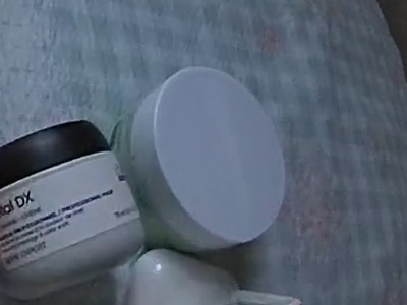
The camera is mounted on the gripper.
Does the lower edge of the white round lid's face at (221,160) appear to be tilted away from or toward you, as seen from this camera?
Toward.
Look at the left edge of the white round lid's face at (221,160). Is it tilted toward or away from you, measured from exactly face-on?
Toward.
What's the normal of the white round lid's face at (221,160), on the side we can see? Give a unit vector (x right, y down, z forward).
[0.60, -0.30, -0.75]
